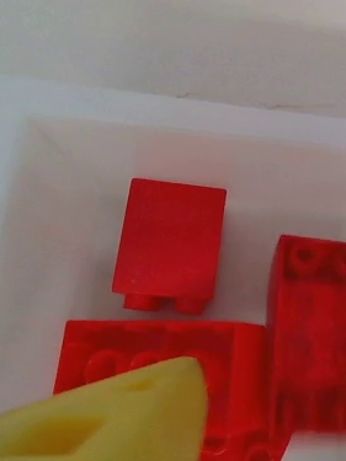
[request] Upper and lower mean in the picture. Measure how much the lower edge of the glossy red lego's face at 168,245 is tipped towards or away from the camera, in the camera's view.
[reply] towards by 9 degrees
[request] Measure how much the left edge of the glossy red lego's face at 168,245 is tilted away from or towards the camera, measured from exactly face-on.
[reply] away by 5 degrees
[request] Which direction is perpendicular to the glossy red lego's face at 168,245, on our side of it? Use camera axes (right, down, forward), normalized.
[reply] (-0.07, -0.19, -0.98)
